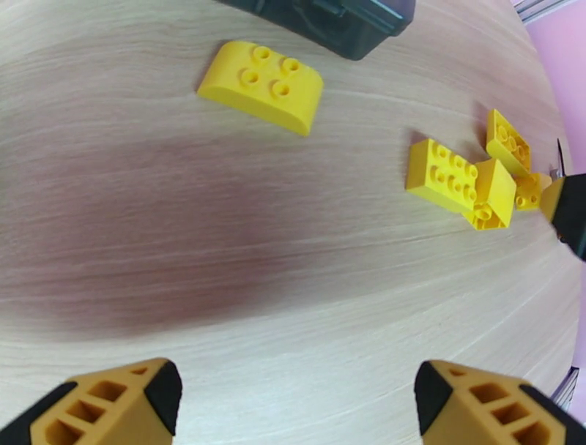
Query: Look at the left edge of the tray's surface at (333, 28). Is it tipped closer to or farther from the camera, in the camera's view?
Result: Farther from the camera
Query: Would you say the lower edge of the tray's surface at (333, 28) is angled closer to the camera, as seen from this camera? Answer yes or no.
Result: No
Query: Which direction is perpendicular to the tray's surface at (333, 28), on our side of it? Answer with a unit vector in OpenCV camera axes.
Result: x=-0.38, y=0.93, z=-0.05
